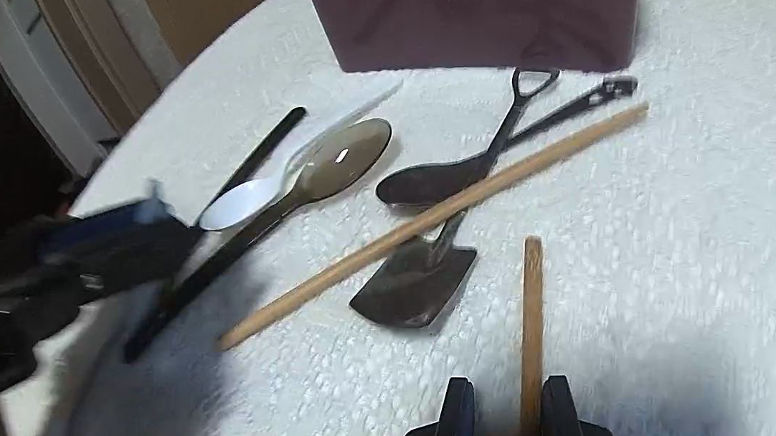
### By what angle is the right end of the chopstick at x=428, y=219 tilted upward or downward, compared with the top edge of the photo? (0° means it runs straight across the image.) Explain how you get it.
Ends: right x=649, y=107; left x=218, y=347
Result: up by 29°

